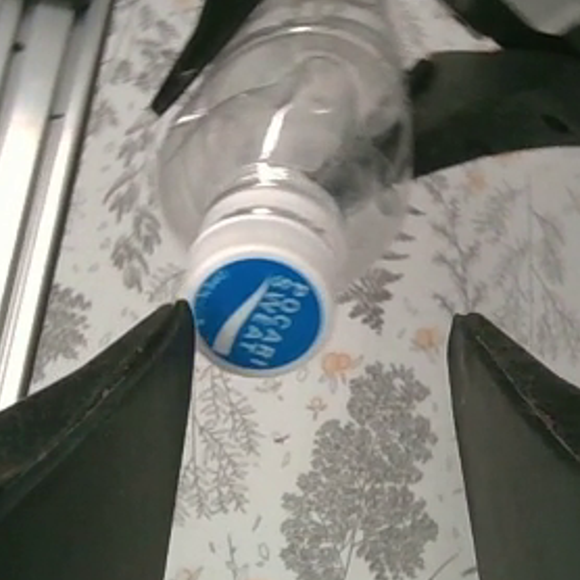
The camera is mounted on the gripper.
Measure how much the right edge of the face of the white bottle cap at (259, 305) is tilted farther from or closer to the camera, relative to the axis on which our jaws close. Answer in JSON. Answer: {"direction": "farther", "degrees": 1}
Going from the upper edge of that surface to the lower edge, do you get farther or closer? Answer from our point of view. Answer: Farther.
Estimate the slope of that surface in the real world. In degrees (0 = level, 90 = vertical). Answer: 44 degrees.
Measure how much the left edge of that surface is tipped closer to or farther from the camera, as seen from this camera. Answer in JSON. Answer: {"direction": "farther", "degrees": 4}
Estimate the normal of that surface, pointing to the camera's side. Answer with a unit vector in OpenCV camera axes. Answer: x=-0.02, y=0.51, z=-0.86
